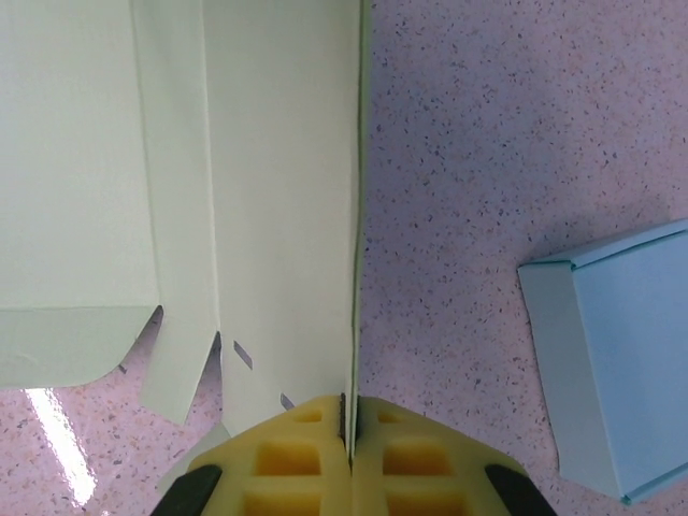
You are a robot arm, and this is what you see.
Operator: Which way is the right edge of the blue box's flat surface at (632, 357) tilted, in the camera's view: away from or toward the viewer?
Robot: Away from the viewer
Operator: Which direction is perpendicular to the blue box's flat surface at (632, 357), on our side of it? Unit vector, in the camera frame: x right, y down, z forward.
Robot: [0.25, -0.03, -0.97]
